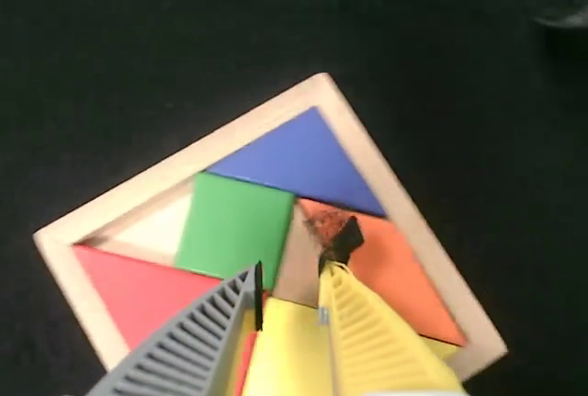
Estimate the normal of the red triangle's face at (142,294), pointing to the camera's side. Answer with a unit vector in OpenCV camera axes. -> x=0.03, y=-0.18, z=-0.98
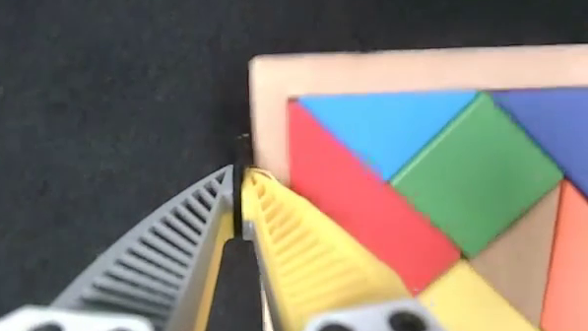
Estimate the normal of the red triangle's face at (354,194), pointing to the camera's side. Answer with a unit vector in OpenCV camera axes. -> x=0.07, y=0.32, z=-0.94
